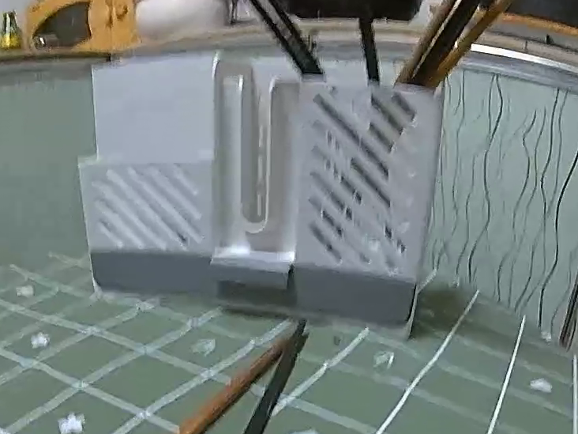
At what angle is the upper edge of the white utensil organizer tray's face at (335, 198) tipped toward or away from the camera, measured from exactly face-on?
Toward the camera by 8°
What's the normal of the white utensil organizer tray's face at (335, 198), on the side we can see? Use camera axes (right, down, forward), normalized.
x=-0.22, y=0.18, z=-0.96
